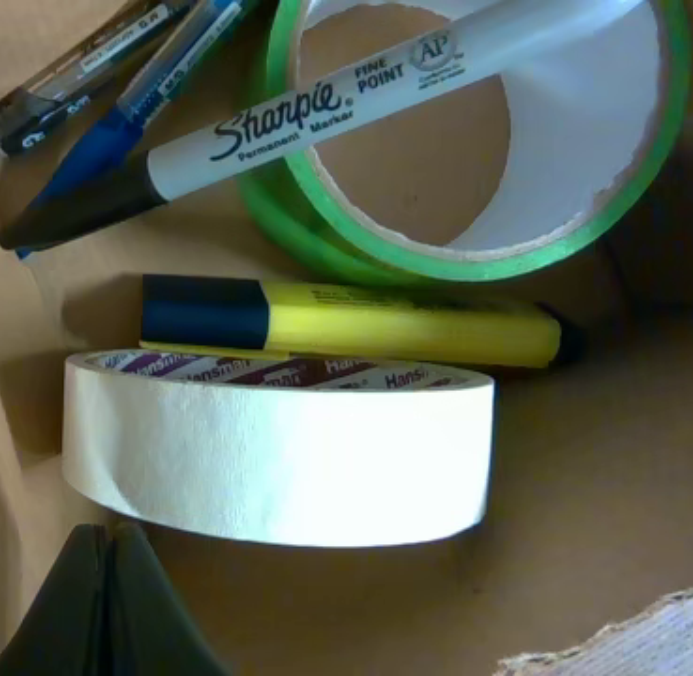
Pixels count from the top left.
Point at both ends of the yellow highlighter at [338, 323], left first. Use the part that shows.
[141, 307] and [583, 343]

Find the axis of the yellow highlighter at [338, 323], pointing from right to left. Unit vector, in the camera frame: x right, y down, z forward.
(-0.93, -0.08, -0.35)

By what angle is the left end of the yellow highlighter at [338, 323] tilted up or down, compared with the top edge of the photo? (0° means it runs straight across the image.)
5° up

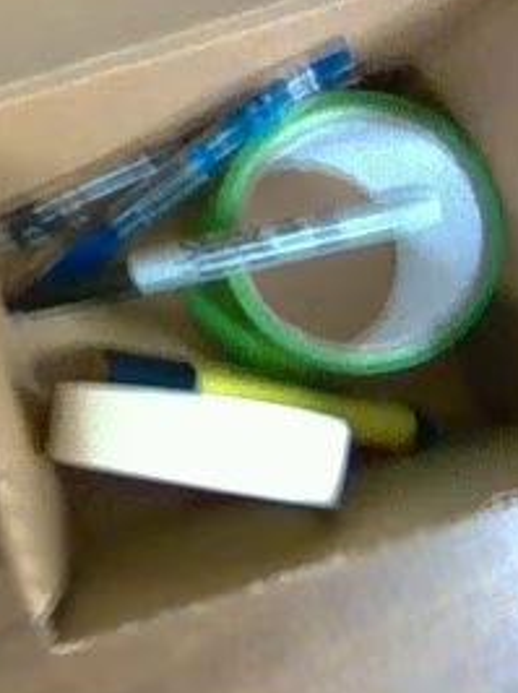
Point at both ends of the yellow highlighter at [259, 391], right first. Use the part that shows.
[438, 430] and [104, 357]

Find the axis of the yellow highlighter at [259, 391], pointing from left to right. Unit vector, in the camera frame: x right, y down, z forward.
(0.92, 0.23, 0.31)

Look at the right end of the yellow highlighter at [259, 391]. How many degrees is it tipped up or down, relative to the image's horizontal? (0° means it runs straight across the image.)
12° down

